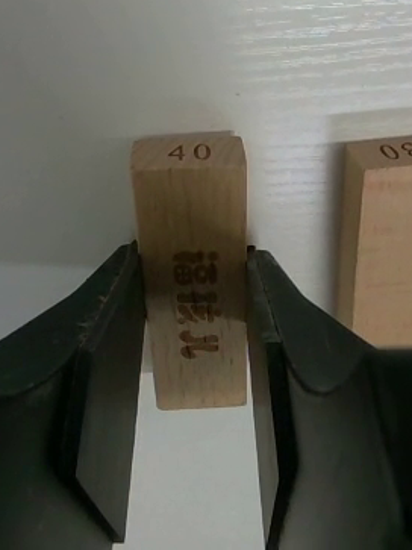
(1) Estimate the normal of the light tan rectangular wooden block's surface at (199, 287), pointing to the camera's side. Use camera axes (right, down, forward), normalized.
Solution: (0.02, 0.58, -0.81)
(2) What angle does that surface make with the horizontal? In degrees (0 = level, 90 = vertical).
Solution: 4 deg
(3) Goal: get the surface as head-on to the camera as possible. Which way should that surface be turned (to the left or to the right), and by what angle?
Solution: turn it 1 deg to the left
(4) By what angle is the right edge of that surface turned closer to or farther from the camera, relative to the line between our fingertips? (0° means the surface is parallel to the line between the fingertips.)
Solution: 2 deg farther from the camera
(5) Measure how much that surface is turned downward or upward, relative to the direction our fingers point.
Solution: 23 deg upward
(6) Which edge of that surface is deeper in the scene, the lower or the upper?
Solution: the lower edge
